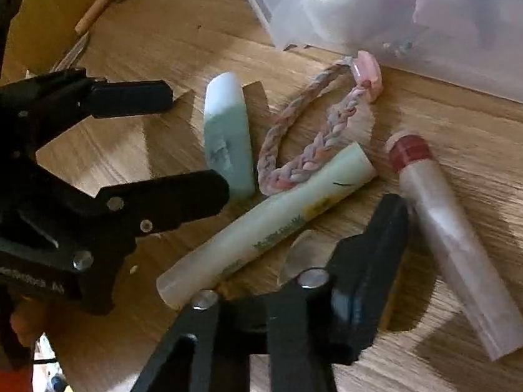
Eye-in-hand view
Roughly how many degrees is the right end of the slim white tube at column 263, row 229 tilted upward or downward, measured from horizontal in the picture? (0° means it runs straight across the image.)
33 deg up

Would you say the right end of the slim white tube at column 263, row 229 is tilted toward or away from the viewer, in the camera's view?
toward

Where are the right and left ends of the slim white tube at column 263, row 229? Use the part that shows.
column 369, row 160 and column 161, row 297

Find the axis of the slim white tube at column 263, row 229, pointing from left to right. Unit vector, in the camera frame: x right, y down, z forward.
(0.81, -0.52, -0.28)

